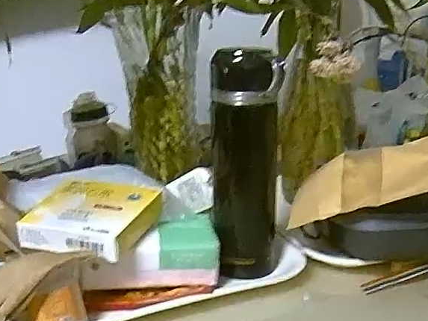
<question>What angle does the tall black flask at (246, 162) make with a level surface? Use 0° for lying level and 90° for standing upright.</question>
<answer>89°</answer>
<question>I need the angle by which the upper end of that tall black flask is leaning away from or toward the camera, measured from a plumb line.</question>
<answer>Away by 1°</answer>
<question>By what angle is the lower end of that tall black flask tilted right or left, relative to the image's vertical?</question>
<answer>Right by 1°</answer>
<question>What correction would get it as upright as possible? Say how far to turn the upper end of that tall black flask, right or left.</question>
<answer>0°</answer>
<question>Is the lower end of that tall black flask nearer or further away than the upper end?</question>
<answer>Further away</answer>
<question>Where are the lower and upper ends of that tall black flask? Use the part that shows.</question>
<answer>(248, 278) and (242, 48)</answer>
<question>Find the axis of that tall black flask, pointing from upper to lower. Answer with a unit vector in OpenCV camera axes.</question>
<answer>(0.05, 0.97, 0.25)</answer>
